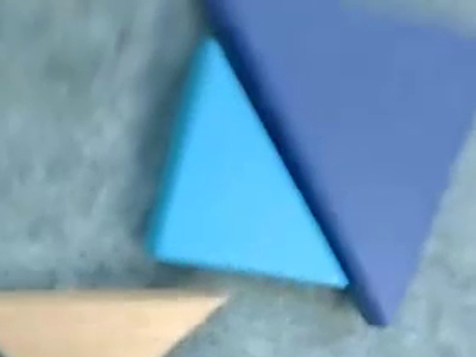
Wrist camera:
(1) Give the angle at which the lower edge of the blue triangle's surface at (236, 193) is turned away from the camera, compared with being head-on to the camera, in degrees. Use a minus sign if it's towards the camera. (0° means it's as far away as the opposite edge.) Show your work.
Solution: Normal (right, down, forward): x=0.28, y=0.13, z=-0.95
Result: 9
